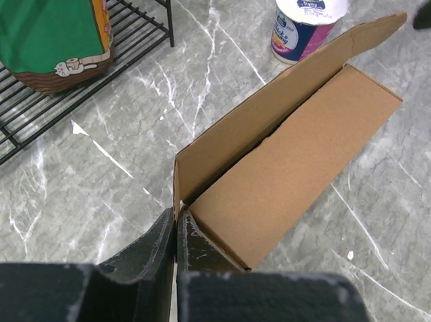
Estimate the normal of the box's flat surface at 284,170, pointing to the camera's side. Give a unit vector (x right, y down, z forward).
x=0.16, y=-0.45, z=-0.88
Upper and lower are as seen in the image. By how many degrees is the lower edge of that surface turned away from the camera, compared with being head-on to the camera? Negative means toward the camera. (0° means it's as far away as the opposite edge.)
-27
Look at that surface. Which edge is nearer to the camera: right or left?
The left edge.
